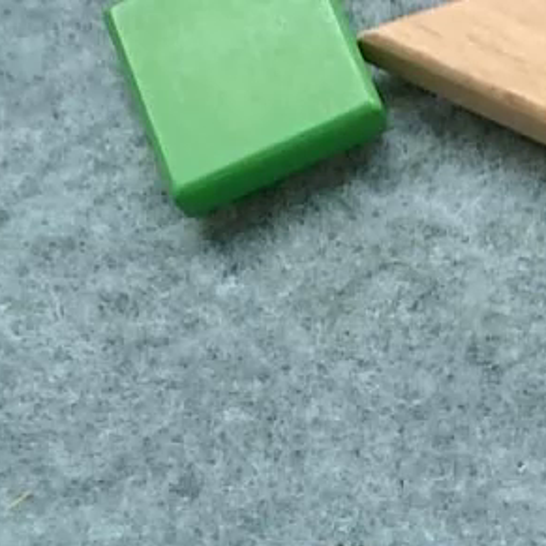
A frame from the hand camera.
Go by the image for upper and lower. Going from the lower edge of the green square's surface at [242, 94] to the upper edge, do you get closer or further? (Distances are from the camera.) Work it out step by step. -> Normal (right, down, forward): [-0.24, -0.27, -0.93]
Result: further
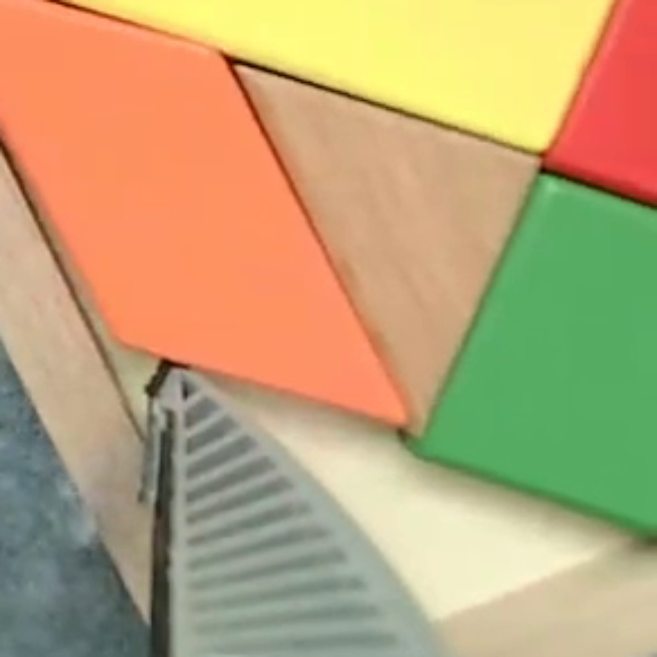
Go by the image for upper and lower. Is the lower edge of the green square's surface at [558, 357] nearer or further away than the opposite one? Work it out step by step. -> Normal (right, down, forward): [0.21, 0.28, -0.94]
Result: further away
